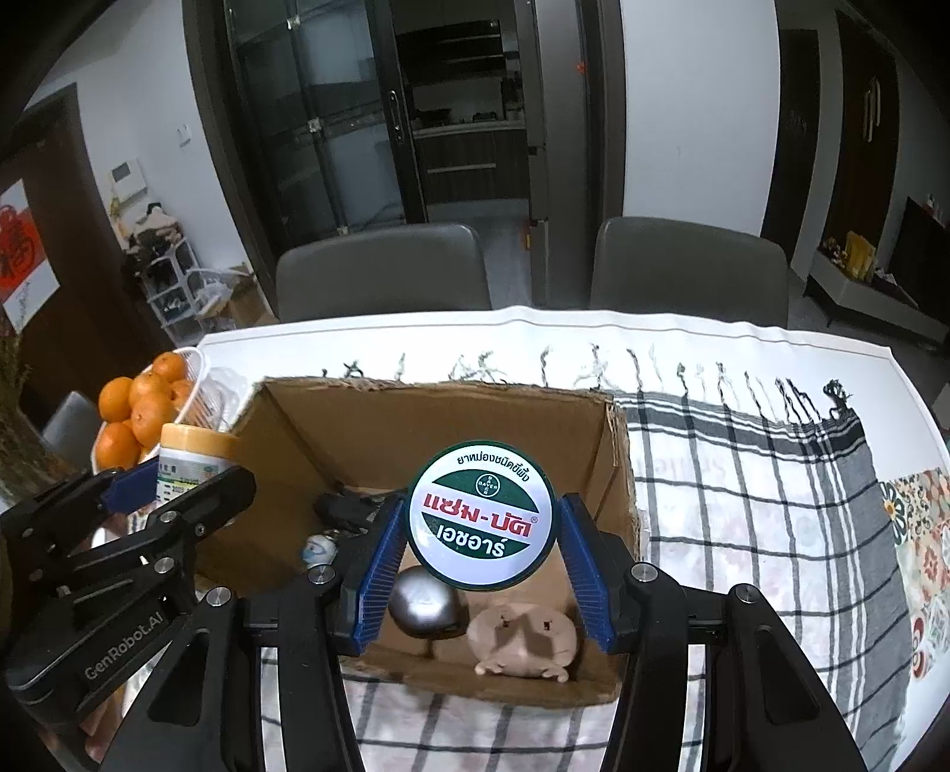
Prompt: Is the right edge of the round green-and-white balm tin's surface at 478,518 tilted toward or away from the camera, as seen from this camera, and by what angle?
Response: 3 degrees toward

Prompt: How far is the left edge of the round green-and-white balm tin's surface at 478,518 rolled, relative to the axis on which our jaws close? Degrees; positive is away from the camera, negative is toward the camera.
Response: 3

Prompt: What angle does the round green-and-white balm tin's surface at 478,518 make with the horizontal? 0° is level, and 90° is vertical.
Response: 18 degrees

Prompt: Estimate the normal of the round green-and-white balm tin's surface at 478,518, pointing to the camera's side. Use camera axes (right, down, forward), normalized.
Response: [-0.07, -0.46, -0.89]

